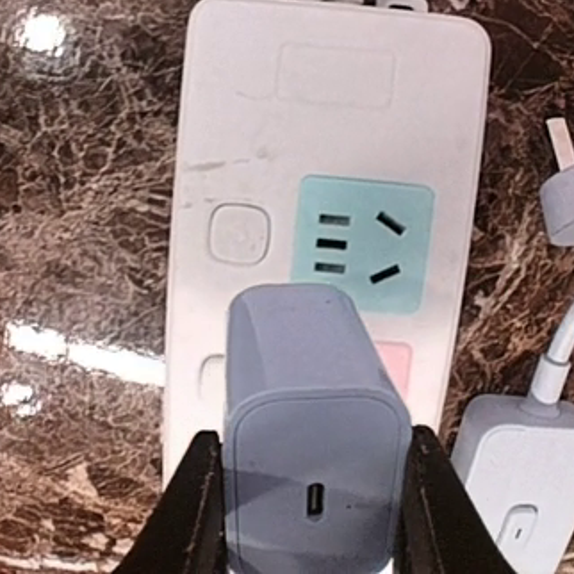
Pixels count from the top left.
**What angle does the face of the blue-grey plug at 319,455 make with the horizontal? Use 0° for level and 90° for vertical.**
8 degrees

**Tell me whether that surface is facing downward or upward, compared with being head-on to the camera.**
down

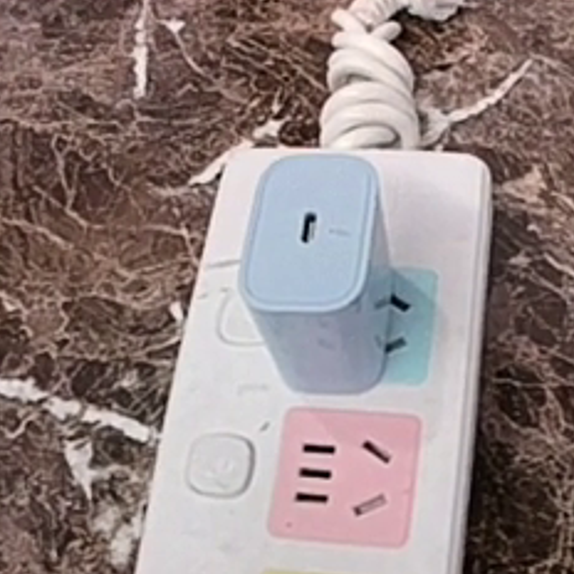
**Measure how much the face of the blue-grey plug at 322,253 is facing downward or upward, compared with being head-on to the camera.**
34 degrees up

